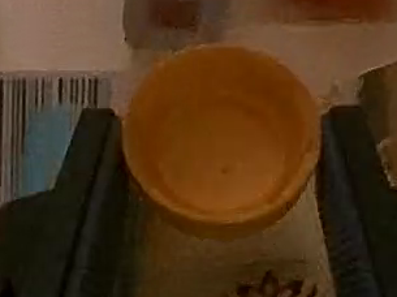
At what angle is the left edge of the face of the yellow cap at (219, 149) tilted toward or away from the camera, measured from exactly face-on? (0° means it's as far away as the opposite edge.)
3° away from the camera
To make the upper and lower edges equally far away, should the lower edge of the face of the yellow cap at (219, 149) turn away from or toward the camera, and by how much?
turn it 4° away from the camera
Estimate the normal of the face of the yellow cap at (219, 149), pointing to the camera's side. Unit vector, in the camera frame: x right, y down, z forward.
(-0.08, -0.08, -0.99)
